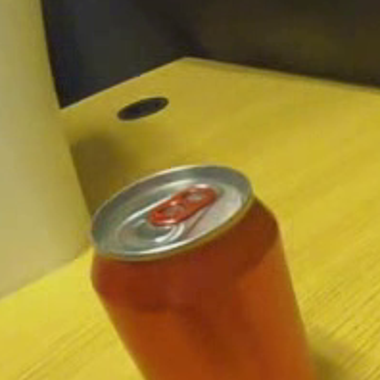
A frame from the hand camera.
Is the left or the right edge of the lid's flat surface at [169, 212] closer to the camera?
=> the right edge
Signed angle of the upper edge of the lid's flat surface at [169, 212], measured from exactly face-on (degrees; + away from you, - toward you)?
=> 57
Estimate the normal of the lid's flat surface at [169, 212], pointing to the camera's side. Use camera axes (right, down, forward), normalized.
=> [-0.24, -0.83, -0.50]
